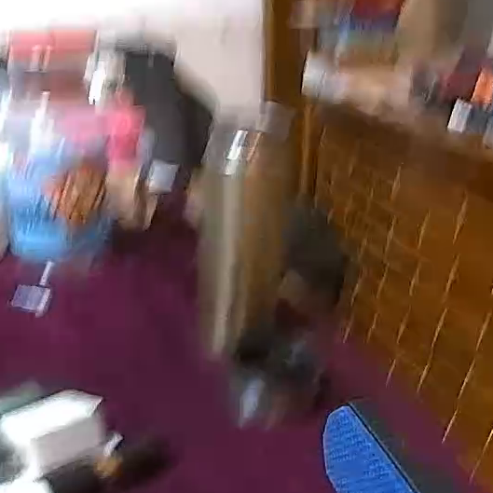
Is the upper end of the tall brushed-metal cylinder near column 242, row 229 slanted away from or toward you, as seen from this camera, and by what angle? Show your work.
Ends: upper column 250, row 102; lower column 228, row 356
Axis, lower to upper (right, down, forward): [0.09, -0.94, -0.32]
Result: Toward by 18°.
